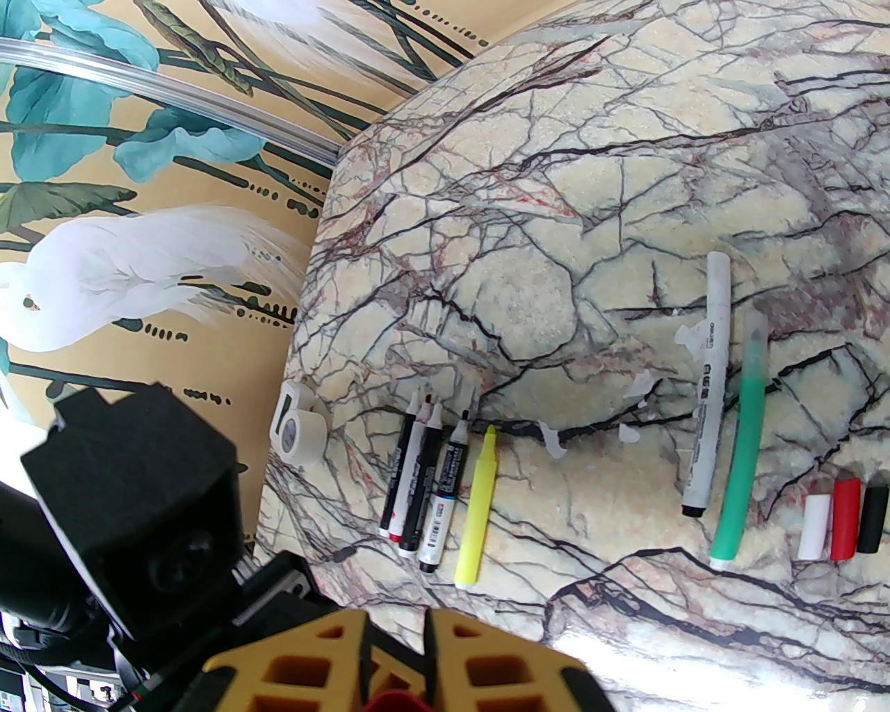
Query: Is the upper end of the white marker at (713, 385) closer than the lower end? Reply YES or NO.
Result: NO
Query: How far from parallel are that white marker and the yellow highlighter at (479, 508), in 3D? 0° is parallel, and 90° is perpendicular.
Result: 4°
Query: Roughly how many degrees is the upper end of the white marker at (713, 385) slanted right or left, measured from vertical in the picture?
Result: 6° right
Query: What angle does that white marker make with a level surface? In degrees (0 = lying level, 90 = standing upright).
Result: 0°
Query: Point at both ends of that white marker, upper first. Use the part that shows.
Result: (718, 252) and (690, 516)
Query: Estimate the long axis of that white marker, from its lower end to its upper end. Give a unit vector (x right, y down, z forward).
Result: [0.19, -0.97, 0.15]
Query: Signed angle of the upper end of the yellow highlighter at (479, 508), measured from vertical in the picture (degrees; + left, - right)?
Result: -11
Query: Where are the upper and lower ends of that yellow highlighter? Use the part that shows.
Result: (493, 425) and (462, 588)
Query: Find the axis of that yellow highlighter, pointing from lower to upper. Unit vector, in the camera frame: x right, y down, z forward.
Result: [0.16, -0.97, 0.21]
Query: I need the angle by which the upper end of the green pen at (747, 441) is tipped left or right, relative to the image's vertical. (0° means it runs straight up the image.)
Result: 9° right
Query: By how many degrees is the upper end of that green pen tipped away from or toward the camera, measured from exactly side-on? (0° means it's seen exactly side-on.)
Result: 5° away
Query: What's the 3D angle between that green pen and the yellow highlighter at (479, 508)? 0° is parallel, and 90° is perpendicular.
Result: 4°
